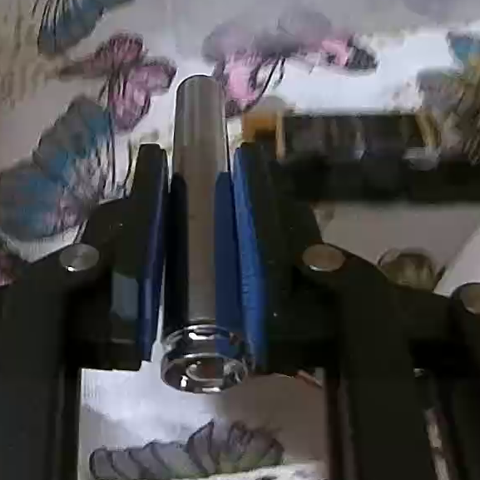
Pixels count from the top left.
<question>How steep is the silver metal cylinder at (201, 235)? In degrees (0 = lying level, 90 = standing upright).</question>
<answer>17 degrees.</answer>
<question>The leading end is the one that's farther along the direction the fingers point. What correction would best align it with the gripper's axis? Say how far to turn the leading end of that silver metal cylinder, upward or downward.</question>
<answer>Turn it 8 degrees down.</answer>
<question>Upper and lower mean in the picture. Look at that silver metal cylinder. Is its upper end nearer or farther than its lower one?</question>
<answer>Farther.</answer>
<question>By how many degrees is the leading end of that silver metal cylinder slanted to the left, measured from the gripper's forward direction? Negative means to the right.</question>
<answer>0</answer>
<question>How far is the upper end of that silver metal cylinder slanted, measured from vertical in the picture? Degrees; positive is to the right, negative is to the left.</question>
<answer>-1</answer>
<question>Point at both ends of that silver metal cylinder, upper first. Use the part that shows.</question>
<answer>(197, 76) and (204, 392)</answer>
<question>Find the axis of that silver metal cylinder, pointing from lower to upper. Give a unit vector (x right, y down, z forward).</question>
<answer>[-0.08, -0.73, 0.68]</answer>
